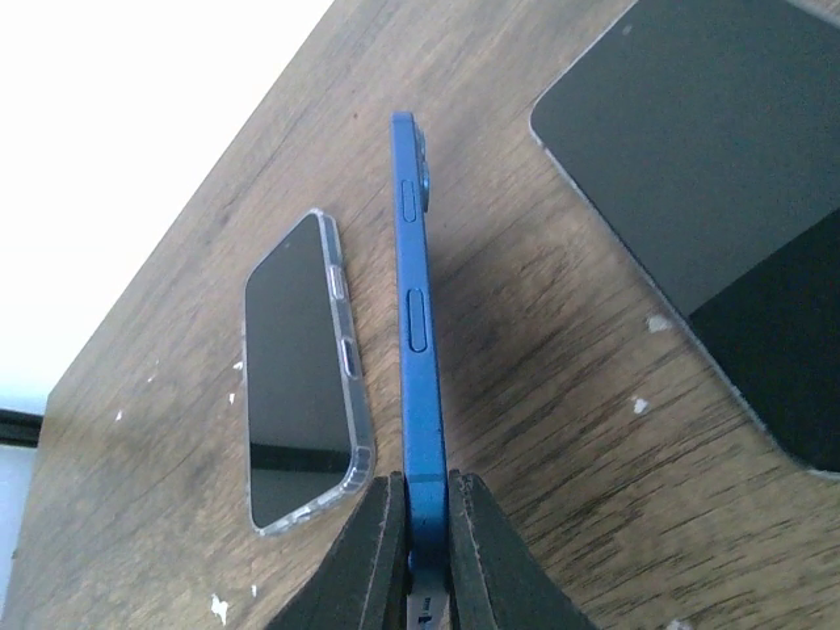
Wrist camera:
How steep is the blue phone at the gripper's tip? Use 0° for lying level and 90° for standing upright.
7°
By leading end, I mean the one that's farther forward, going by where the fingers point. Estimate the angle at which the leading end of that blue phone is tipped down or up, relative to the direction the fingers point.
27° up
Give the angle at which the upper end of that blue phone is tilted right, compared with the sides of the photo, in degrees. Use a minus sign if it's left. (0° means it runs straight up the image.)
-3
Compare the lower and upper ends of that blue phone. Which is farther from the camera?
upper
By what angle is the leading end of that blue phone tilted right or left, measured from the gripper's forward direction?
3° left
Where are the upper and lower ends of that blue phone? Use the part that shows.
[405, 113] and [434, 629]
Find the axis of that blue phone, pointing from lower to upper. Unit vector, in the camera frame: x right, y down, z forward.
[-0.05, -0.78, 0.62]
